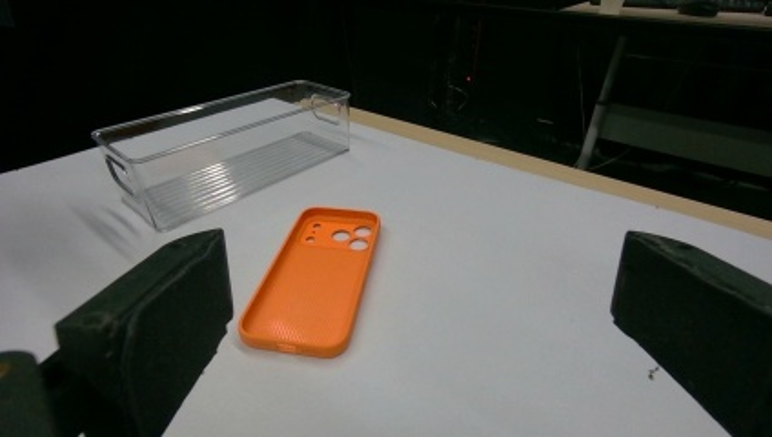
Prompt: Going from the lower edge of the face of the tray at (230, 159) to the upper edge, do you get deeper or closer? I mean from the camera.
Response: Closer

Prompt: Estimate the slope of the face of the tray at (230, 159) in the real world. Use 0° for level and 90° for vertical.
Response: 90 degrees

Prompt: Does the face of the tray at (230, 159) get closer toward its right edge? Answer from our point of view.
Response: No

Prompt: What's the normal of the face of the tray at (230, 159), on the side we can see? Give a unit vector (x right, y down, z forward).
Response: [0.76, 0.37, -0.54]

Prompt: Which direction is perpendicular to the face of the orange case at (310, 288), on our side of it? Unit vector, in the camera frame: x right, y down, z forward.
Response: [0.01, -0.83, -0.56]

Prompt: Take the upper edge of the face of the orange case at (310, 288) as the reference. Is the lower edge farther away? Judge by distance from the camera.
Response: No

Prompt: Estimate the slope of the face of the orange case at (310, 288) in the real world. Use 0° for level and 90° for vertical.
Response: 1 degree

